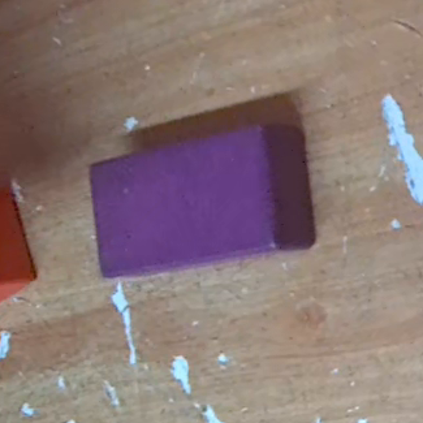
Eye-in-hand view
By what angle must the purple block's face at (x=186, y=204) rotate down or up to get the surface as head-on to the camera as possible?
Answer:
Turn it up by 1 degree
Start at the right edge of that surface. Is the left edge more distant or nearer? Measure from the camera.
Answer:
More distant
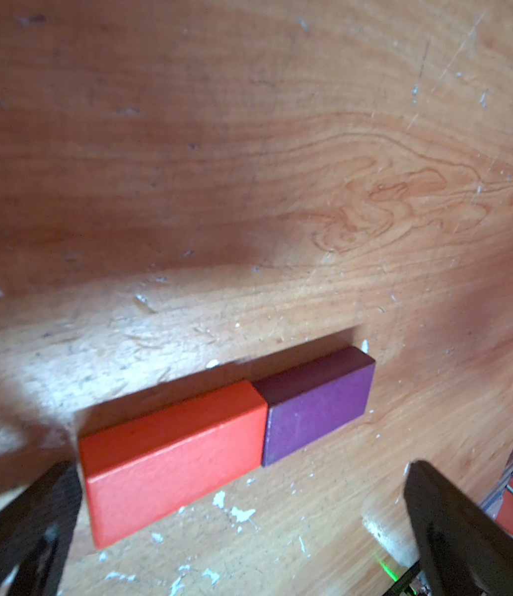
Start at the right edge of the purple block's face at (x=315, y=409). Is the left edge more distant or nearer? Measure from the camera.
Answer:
Nearer
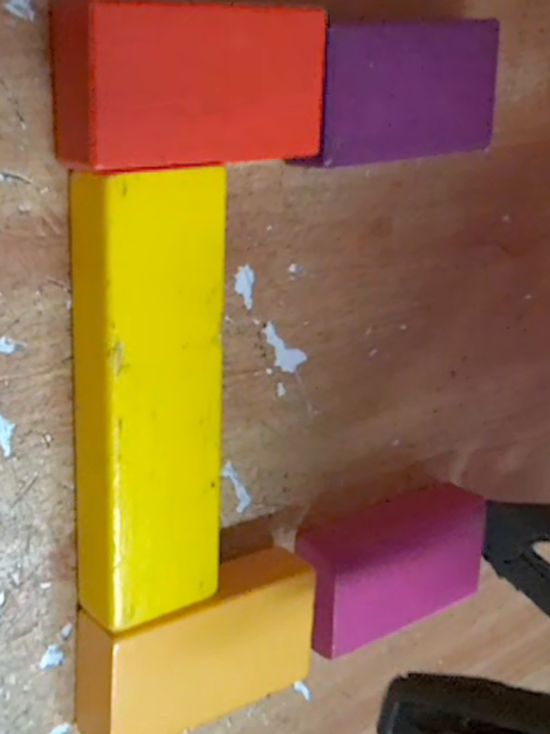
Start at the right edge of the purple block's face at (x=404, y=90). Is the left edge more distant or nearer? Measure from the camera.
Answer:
Nearer
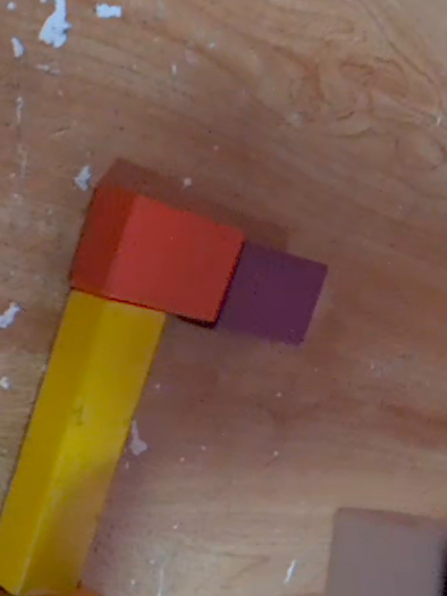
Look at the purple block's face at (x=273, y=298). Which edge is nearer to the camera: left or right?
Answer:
Left
